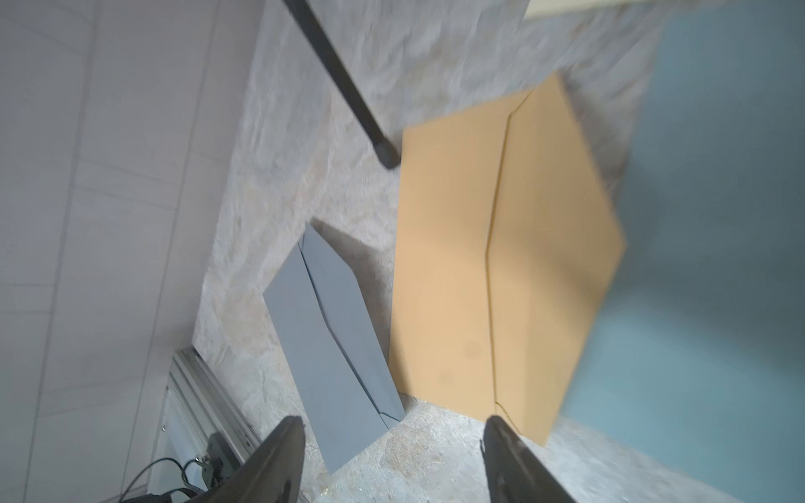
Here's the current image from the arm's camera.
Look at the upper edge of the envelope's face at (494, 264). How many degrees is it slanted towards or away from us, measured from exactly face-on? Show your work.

Normal (right, down, forward): x=-0.55, y=-0.12, z=-0.82
Result: 5 degrees away.

